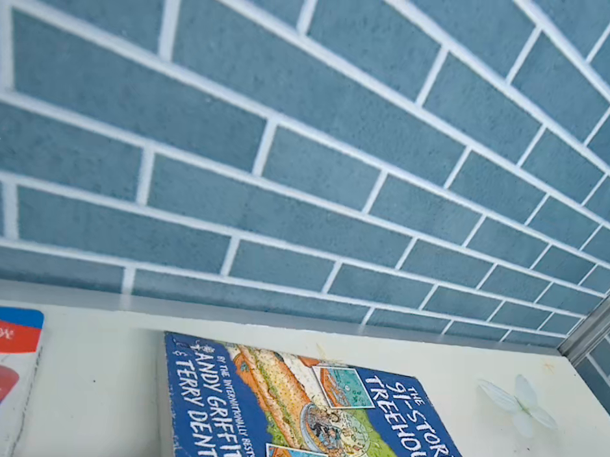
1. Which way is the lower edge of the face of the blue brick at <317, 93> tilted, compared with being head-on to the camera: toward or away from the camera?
Away.
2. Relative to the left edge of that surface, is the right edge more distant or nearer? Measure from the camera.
More distant.
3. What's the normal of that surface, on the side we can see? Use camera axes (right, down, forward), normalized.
[0.29, 0.58, -0.76]
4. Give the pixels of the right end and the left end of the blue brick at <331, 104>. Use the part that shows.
<455, 168> and <177, 23>
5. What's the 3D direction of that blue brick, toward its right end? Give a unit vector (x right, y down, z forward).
[0.87, 0.18, 0.47]
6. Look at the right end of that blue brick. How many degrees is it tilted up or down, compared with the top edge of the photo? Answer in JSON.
{"direction": "down", "degrees": 27}
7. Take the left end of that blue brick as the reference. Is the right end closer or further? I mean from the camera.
Further.
